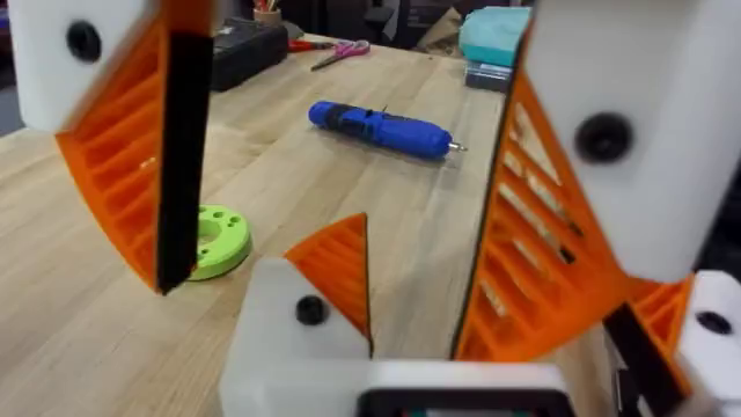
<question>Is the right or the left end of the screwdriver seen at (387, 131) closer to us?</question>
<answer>Right.</answer>
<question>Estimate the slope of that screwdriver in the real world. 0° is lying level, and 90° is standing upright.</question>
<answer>1°.</answer>
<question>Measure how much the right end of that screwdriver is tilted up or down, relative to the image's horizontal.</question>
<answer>15° down.</answer>
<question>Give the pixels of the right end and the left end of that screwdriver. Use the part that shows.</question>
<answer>(466, 152) and (309, 110)</answer>
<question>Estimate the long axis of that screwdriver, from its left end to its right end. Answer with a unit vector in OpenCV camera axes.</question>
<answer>[0.90, 0.30, -0.33]</answer>
